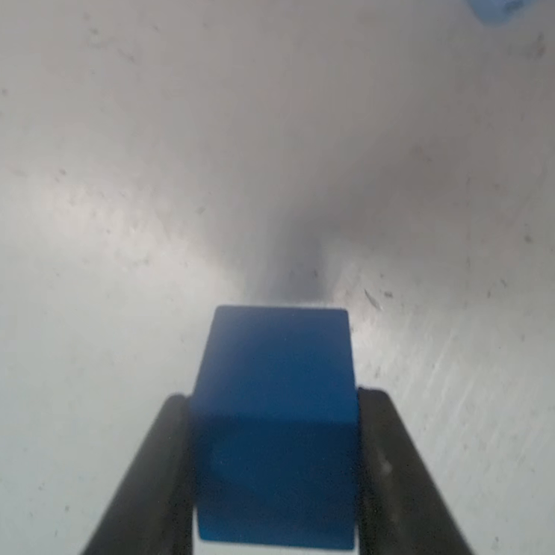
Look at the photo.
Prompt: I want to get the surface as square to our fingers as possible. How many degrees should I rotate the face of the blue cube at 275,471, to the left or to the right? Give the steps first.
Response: Normal (right, down, forward): x=-0.01, y=0.42, z=-0.91
Fingers: x=-0.09, y=-0.69, z=0.72
Result: turn it 7° right

